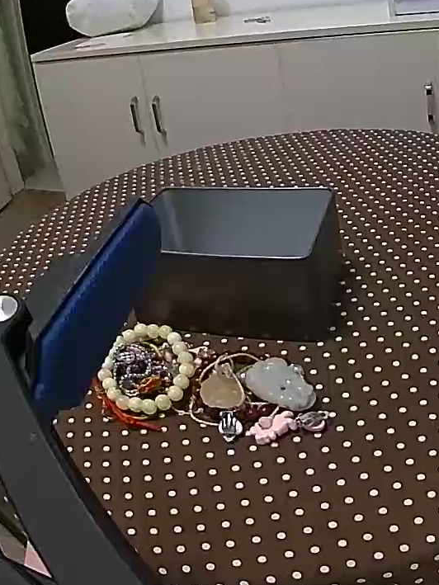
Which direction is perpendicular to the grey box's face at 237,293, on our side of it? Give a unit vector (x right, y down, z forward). x=-0.34, y=0.62, z=-0.71
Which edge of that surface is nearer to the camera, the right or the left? right
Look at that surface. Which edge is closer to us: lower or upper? upper
